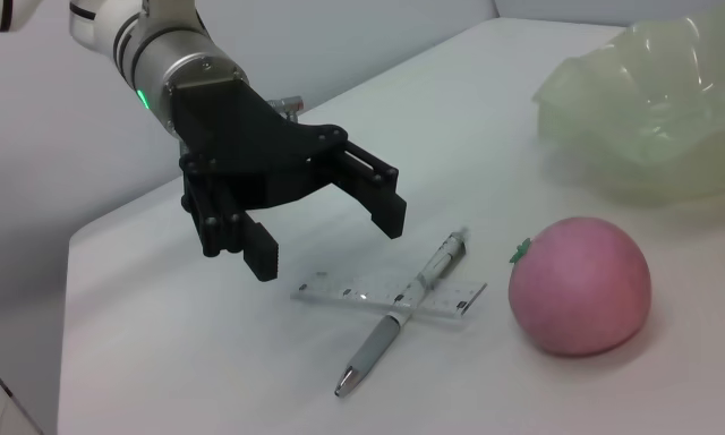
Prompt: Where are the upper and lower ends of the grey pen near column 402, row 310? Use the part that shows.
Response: column 464, row 229 and column 336, row 395

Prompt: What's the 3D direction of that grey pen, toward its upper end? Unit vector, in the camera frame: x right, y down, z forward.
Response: [0.56, -0.59, 0.59]

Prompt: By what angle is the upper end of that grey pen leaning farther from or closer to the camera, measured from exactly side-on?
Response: Farther from the camera by 33°

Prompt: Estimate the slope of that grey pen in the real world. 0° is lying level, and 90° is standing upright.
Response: 1°

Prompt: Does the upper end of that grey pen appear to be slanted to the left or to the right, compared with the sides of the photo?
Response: To the right

